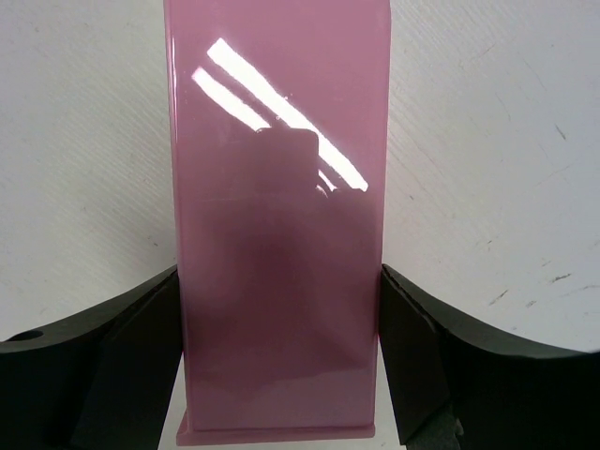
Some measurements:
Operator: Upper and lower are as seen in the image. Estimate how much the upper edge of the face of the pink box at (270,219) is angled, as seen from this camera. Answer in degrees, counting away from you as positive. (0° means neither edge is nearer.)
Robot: -10
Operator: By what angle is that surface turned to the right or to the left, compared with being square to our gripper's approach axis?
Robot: right by 6 degrees
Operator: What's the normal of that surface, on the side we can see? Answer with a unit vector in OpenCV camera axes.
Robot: (0.08, 0.18, -0.98)
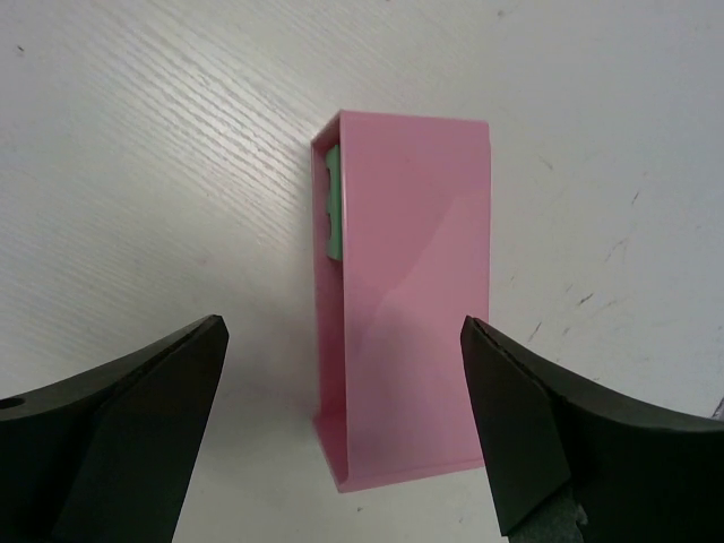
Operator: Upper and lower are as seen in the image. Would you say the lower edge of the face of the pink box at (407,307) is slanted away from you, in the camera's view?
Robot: yes
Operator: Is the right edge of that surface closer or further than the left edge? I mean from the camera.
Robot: further
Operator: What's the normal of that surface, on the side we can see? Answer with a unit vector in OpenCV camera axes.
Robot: (0.27, 0.11, -0.96)
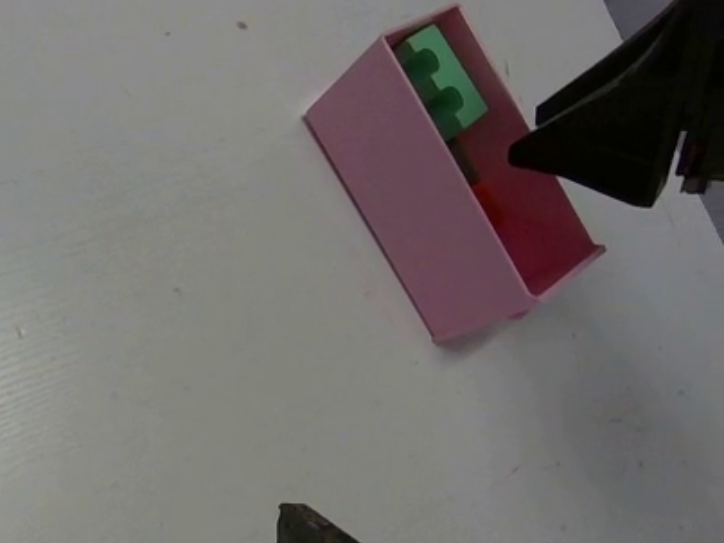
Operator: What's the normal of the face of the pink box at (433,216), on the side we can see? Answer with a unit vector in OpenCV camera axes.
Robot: (-0.59, 0.37, -0.72)
